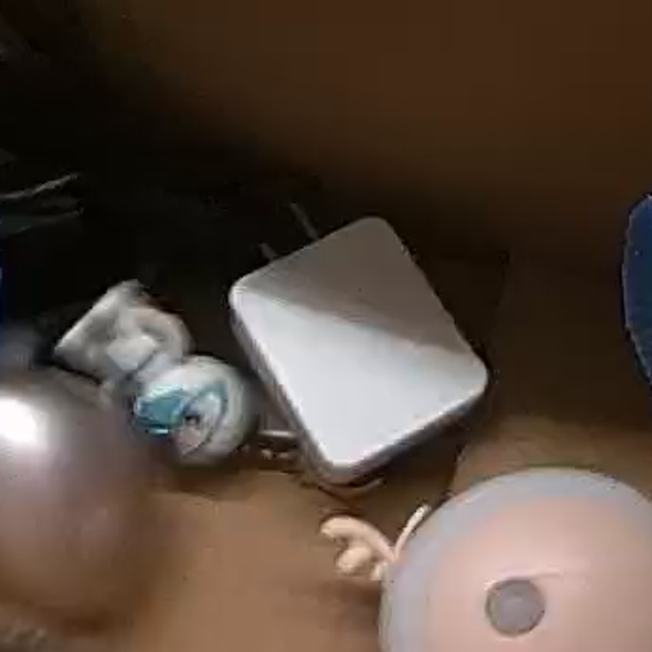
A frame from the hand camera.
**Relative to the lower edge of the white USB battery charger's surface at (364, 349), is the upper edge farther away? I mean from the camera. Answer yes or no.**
yes

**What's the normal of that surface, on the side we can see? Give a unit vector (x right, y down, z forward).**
[0.06, -0.34, -0.94]

